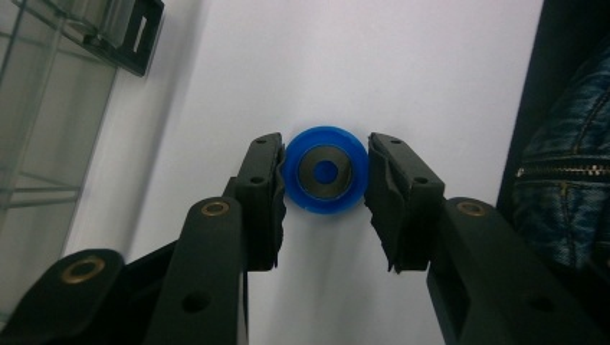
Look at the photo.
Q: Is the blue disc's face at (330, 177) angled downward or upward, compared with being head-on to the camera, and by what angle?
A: 3 degrees down
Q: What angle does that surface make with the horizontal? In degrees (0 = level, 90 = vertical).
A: 4 degrees
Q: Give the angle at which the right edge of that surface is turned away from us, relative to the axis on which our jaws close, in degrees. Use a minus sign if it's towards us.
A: 0
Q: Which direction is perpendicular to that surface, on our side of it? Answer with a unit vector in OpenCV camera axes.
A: (0.00, 0.03, -1.00)
